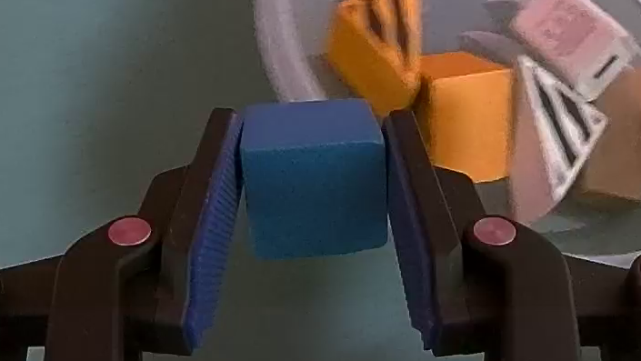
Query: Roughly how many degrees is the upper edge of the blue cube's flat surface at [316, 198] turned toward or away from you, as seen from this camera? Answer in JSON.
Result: {"direction": "toward", "degrees": 34}
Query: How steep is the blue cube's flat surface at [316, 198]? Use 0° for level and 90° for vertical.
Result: 55 deg
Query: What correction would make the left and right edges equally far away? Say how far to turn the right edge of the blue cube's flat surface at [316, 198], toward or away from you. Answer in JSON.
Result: {"turn": "toward", "degrees": 4}
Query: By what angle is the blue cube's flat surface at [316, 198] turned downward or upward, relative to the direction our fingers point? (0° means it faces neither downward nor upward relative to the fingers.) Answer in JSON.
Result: {"direction": "up", "degrees": 4}
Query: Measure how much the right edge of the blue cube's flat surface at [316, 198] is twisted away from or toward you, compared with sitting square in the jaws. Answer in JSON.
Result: {"direction": "away", "degrees": 2}
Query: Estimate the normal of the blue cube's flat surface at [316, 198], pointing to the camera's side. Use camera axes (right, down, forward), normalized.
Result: x=0.06, y=0.53, z=-0.84
